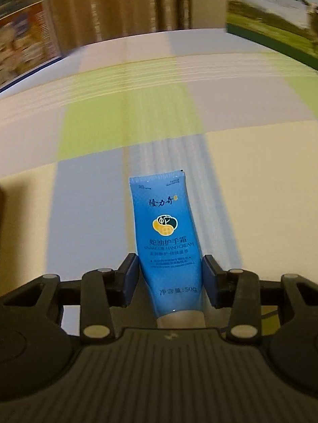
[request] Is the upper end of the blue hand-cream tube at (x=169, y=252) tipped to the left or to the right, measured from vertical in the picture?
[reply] left
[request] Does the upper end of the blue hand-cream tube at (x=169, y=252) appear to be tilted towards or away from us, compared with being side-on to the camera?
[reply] away
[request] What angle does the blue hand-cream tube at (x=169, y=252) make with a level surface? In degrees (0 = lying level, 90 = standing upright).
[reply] 5°
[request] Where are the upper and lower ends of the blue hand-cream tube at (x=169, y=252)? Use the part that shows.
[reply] (x=157, y=173) and (x=181, y=330)
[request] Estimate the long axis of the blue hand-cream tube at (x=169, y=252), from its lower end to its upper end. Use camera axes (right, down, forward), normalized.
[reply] (-0.13, -0.91, 0.40)
